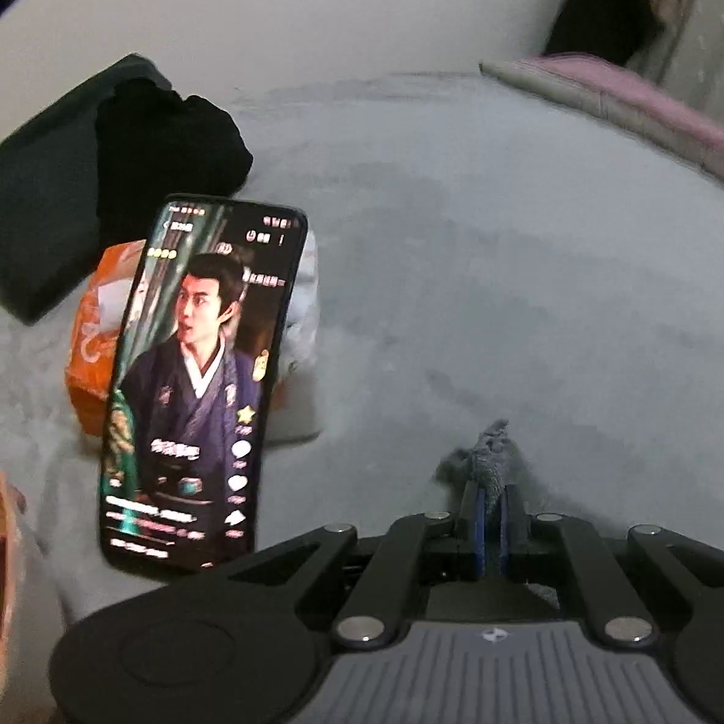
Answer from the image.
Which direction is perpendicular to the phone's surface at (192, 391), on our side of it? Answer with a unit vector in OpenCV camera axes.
[0.07, -0.15, -0.99]
